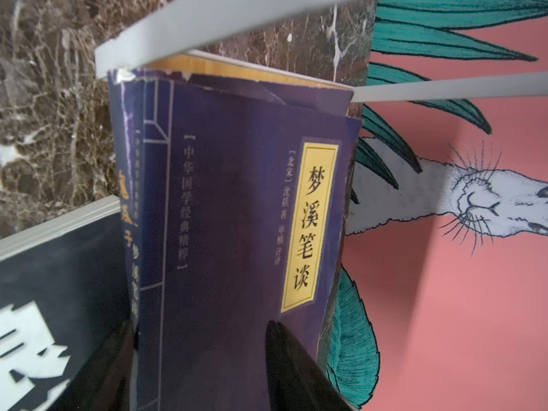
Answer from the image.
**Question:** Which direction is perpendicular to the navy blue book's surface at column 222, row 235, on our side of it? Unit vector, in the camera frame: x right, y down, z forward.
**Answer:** x=0.76, y=0.22, z=-0.61

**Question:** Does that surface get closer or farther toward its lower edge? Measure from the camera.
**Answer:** Farther

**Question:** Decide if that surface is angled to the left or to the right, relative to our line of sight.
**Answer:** Right

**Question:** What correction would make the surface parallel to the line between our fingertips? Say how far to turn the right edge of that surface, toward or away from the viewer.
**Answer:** Turn it 33 degrees toward the viewer

